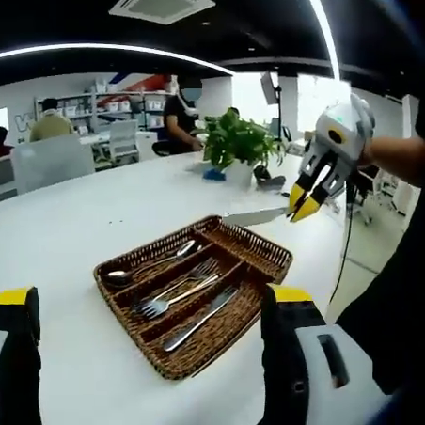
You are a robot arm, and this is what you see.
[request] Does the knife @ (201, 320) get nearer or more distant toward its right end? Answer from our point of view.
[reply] more distant
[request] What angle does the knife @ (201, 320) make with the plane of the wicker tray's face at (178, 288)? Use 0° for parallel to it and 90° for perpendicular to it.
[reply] 2 degrees
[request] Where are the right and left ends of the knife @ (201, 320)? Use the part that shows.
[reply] (234, 286) and (165, 350)
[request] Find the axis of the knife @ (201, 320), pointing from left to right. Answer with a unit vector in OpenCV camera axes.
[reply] [0.55, -0.31, 0.77]
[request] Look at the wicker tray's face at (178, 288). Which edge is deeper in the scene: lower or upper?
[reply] upper
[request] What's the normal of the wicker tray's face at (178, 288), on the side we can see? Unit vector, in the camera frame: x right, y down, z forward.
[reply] [0.11, -0.88, -0.47]
